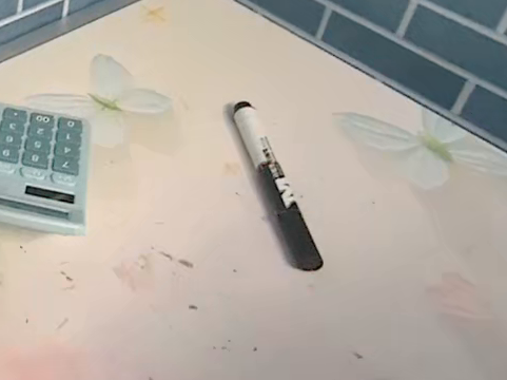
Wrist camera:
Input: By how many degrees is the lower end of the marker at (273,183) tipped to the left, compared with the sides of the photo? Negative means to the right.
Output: -23
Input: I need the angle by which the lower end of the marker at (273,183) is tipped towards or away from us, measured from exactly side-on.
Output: towards by 36°
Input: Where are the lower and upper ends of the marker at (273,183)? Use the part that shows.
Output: (311,271) and (239,101)
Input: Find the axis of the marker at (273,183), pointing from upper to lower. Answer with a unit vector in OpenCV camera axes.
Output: (0.26, 0.77, -0.58)
